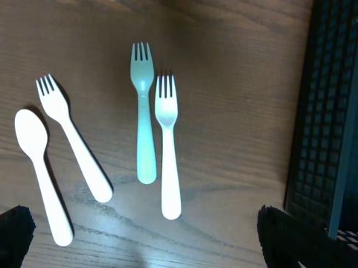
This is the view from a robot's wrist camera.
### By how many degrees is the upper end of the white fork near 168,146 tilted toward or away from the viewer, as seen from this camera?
6 deg toward the viewer.

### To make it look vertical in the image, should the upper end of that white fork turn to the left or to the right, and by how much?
Turn it 3 deg to the right.

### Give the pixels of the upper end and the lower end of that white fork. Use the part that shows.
164,75 and 172,219

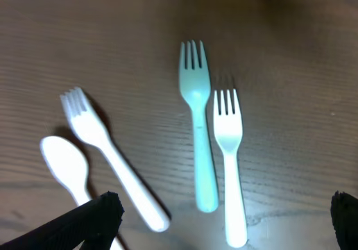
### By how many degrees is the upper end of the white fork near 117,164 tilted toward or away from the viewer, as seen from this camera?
7 deg toward the viewer.

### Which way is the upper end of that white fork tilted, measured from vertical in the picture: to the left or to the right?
To the left.

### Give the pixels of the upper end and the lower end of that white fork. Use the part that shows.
65,92 and 165,229

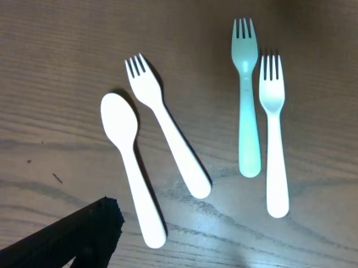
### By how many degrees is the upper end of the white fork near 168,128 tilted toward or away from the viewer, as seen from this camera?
3 deg away from the viewer.

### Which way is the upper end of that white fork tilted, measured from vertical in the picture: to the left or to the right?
To the left.

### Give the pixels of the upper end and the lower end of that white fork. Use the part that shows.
130,57 and 206,196

